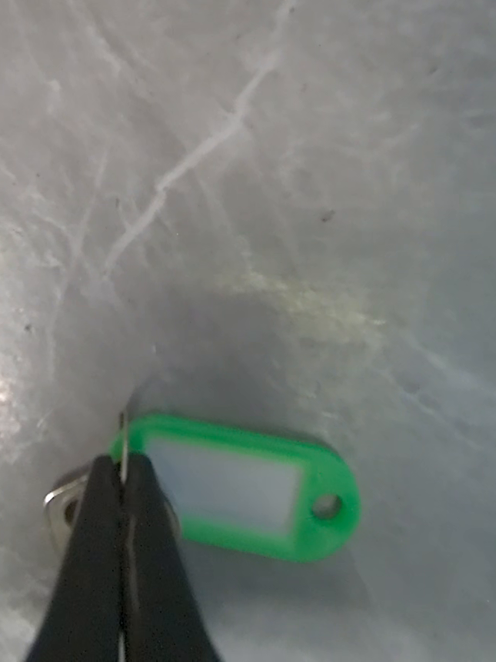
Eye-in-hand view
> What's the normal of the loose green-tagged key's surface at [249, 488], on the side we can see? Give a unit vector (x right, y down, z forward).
[0.18, 0.33, -0.93]
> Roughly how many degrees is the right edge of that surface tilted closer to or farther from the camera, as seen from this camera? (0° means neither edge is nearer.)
farther from the camera by 11 deg
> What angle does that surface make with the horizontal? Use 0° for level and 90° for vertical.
1 deg
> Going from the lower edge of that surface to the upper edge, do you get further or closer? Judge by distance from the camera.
closer
